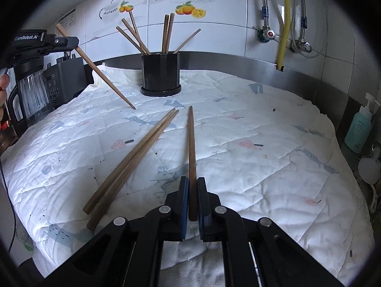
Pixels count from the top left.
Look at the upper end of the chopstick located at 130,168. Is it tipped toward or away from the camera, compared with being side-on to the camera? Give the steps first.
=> Ends: upper 178,109; lower 88,229
Axis, lower to upper (right, down, forward): x=0.25, y=-0.56, z=0.79
Result: Away from the camera.
